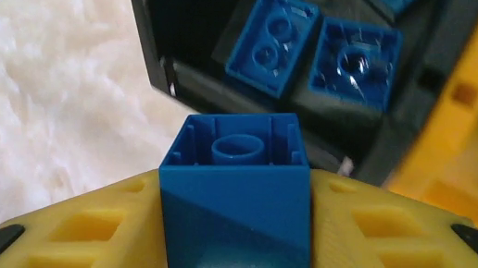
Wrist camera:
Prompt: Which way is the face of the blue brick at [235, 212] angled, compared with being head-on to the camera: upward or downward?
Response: Down.

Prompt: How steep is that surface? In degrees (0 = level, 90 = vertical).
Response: 24 degrees.

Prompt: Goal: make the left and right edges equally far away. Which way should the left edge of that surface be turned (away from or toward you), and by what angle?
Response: Turn it 5 degrees toward me.

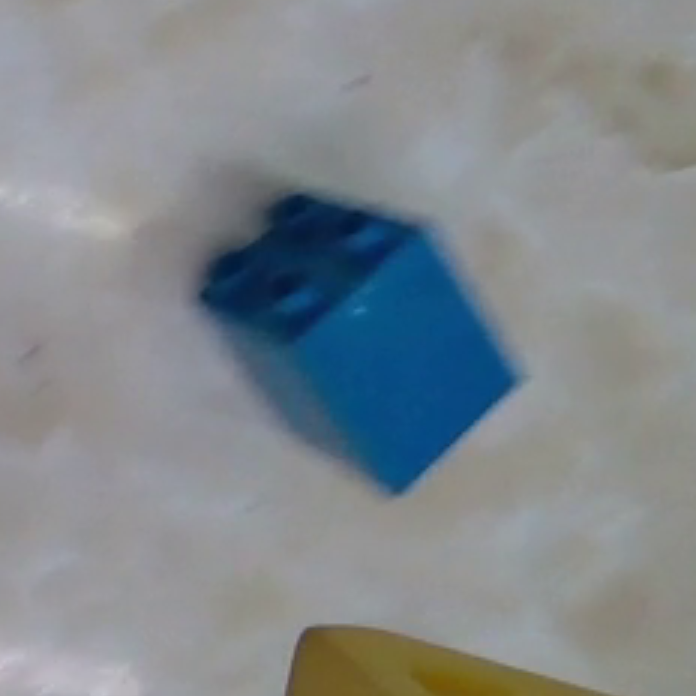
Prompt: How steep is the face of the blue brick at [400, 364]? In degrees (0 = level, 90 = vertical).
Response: 2 degrees.

